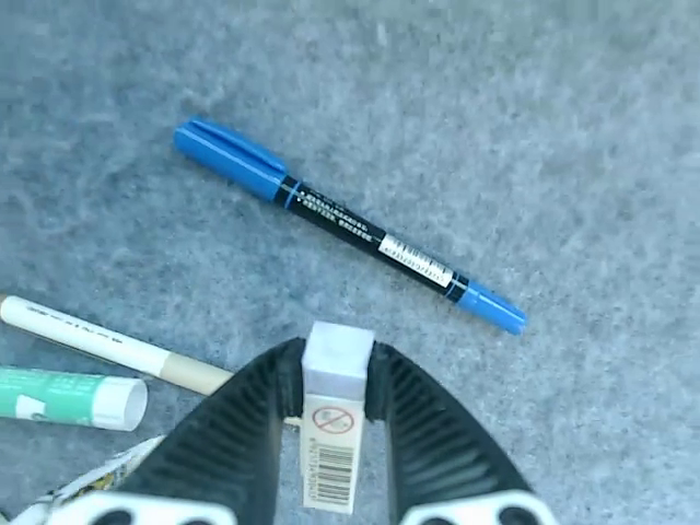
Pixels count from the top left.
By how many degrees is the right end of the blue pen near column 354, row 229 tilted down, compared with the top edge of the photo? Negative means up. 30
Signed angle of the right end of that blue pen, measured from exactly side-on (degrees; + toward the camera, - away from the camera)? -1
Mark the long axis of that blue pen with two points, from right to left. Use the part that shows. column 525, row 326 and column 177, row 127
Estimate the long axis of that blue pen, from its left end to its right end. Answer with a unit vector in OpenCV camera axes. (0.87, 0.49, 0.04)
